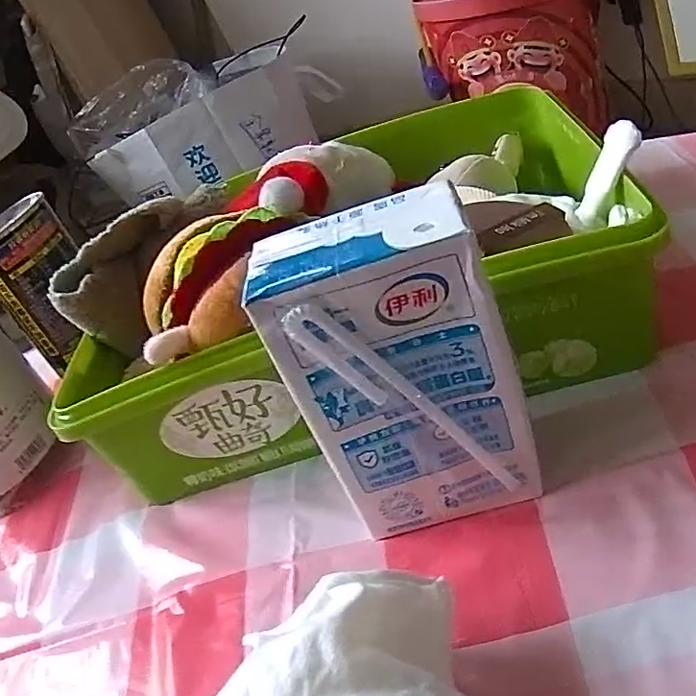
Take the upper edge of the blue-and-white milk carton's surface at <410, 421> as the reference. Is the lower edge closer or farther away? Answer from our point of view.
farther away

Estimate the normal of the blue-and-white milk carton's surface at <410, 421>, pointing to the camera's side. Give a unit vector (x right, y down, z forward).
x=0.05, y=0.53, z=-0.85

